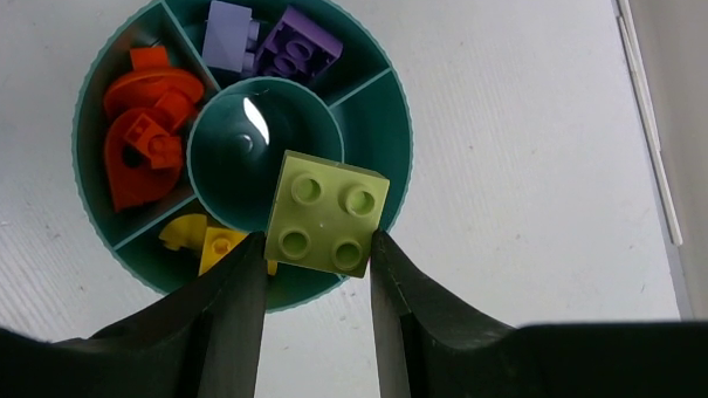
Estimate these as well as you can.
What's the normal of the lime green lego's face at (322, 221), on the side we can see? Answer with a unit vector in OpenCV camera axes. x=0.14, y=0.17, z=-0.97
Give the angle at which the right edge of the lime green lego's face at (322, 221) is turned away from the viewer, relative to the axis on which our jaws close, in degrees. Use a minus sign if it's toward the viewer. 6
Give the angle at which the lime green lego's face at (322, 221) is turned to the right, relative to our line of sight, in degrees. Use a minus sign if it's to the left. 5
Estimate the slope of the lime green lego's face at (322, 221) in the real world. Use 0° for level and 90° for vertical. 12 deg.
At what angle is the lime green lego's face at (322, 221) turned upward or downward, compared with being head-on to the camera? Downward by 13 deg.
